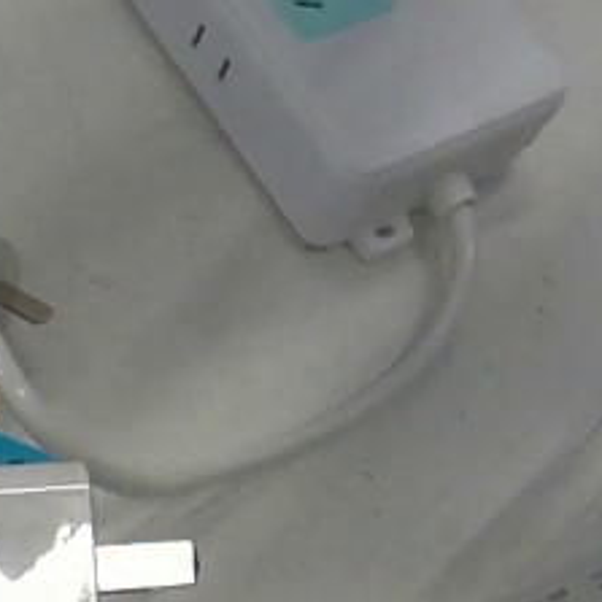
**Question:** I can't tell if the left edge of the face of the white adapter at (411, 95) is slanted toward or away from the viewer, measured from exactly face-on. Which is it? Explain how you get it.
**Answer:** Normal (right, down, forward): (0.38, -0.53, -0.75)
Result: toward

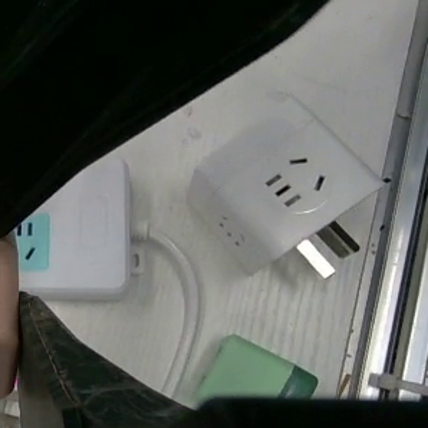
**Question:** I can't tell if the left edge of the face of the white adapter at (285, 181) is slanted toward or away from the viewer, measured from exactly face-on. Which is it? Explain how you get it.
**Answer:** Normal (right, down, forward): (0.13, -0.26, -0.96)
Result: toward

